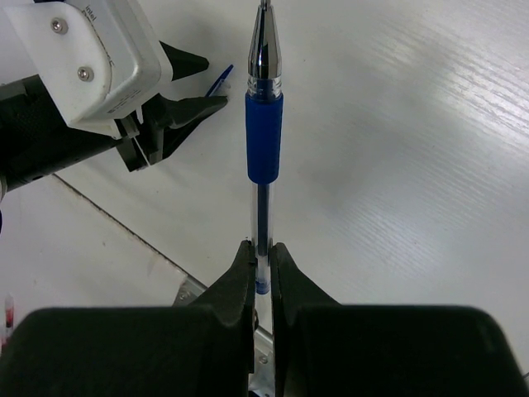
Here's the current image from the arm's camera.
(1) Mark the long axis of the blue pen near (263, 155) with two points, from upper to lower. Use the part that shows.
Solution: (266, 0) and (261, 294)
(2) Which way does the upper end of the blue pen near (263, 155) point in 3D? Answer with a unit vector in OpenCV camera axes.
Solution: x=0.02, y=-0.68, z=-0.73
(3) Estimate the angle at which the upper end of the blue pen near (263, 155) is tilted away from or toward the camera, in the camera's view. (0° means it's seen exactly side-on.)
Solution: 48 degrees toward the camera
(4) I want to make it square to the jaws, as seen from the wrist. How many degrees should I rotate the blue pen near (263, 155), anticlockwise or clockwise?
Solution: turn it 2 degrees anticlockwise
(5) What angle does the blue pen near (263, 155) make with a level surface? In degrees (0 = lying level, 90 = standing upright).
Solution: 23 degrees
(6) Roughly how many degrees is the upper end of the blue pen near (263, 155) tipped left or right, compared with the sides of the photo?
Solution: 1 degree right
